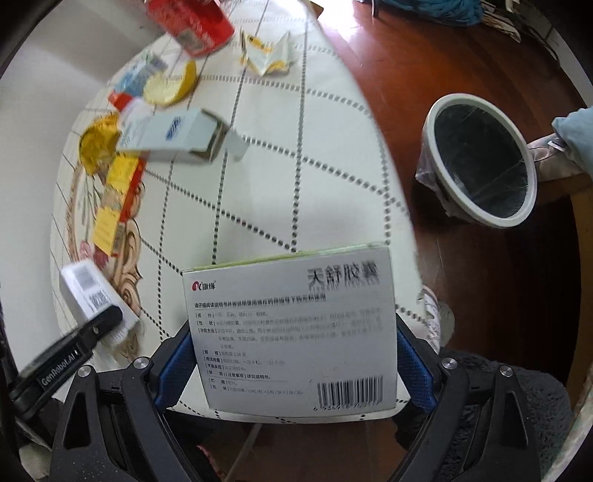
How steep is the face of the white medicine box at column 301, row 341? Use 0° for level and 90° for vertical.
3°
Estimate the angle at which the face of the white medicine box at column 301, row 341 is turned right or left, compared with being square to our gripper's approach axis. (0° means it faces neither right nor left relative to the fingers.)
11° left
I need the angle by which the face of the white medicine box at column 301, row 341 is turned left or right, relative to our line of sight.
9° left
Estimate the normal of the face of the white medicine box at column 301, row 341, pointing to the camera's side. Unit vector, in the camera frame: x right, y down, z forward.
(-0.17, -0.11, -0.98)
